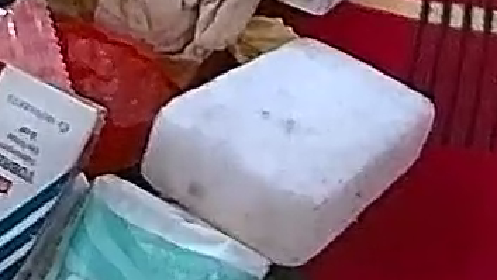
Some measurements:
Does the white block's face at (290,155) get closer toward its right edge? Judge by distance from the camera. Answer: No
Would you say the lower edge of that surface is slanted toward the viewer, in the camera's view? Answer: Yes
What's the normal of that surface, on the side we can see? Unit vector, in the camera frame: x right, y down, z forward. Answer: x=0.15, y=-0.57, z=-0.81
